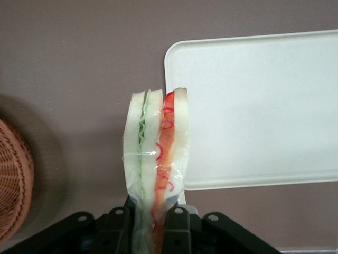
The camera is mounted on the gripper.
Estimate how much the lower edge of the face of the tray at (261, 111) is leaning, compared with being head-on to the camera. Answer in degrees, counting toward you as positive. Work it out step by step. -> Normal (right, down, forward): (-0.01, 0.15, -0.99)
Result: -5
